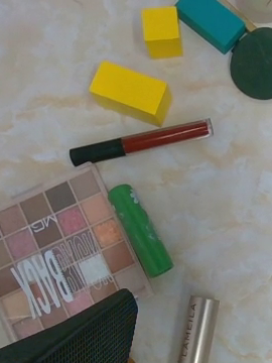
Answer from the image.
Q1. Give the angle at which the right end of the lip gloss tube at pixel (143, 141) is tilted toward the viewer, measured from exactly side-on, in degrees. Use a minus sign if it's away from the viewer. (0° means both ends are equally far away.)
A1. 5

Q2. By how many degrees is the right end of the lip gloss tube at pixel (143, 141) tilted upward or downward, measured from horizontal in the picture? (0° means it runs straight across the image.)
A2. upward by 13 deg

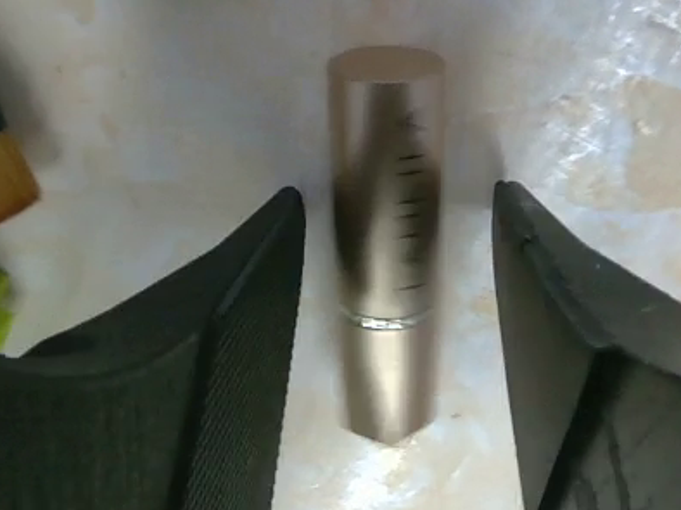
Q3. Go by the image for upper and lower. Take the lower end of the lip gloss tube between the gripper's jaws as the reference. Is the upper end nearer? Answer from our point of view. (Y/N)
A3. Y

